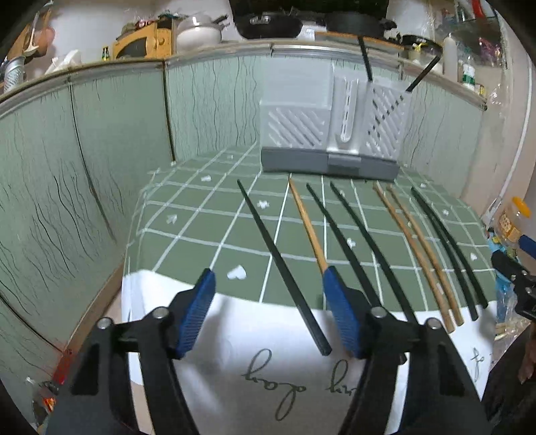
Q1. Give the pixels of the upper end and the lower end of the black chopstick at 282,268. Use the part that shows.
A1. 237,179 and 328,354

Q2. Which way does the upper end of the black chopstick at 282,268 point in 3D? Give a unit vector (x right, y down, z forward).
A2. [-0.33, -0.58, 0.74]

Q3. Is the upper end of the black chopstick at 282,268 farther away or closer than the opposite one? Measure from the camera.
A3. farther away

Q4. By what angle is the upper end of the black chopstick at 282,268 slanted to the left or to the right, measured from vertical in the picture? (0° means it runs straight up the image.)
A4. 27 deg to the left

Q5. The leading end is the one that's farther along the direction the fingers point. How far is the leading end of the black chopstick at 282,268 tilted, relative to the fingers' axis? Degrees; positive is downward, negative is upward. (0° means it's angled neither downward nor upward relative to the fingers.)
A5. -24

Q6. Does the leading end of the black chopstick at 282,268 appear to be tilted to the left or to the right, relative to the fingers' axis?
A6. to the left

